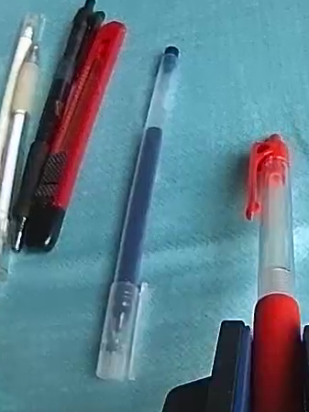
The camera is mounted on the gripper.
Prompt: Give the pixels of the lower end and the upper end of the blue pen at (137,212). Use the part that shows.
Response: (111,380) and (172,46)

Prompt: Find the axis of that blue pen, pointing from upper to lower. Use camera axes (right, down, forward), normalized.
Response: x=-0.15, y=0.86, z=-0.49

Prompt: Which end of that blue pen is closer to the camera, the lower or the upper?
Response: Lower.

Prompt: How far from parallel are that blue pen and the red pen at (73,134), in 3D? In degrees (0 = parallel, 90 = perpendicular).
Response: 2°.

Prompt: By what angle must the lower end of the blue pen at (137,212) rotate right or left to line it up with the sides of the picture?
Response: Turn it 10° right.

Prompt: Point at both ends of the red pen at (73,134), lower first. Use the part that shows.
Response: (36,250) and (115,21)

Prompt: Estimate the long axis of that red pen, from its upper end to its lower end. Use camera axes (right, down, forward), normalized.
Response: x=-0.17, y=0.84, z=-0.51

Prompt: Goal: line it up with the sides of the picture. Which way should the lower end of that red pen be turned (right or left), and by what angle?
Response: Turn it 19° right.

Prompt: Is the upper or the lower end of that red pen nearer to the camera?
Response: Lower.

